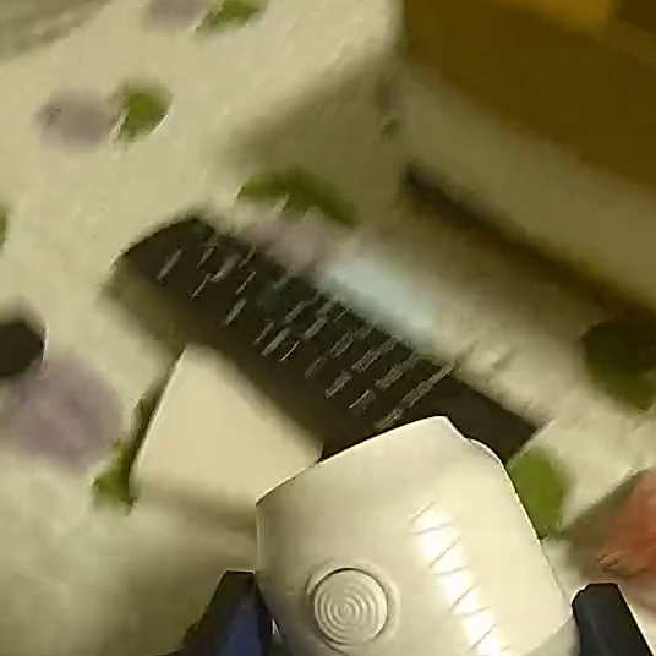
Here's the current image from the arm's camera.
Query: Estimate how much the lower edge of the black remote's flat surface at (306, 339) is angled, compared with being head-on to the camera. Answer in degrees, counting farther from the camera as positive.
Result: -41
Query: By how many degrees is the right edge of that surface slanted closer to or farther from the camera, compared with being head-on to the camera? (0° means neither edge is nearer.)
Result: Closer by 6 deg
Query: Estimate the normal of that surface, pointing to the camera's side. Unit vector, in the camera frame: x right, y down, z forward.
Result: x=-0.06, y=-0.66, z=-0.75
